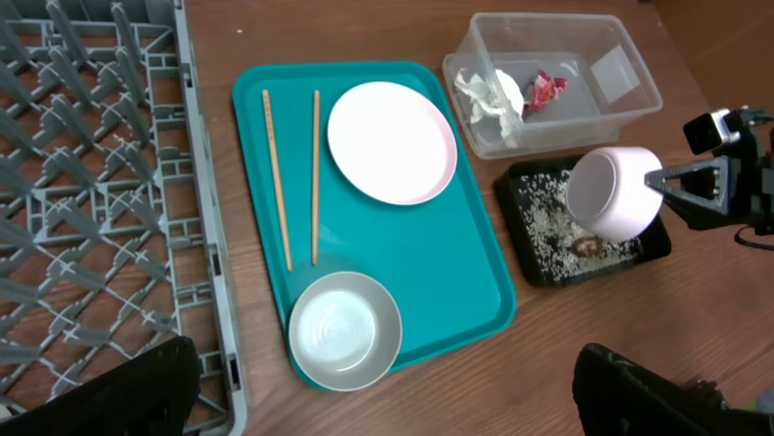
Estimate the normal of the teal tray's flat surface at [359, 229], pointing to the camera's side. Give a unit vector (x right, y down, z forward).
(0.31, -0.30, -0.90)
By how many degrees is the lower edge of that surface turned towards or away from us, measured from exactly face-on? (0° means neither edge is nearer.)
towards by 16°
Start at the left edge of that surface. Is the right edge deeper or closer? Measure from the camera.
deeper
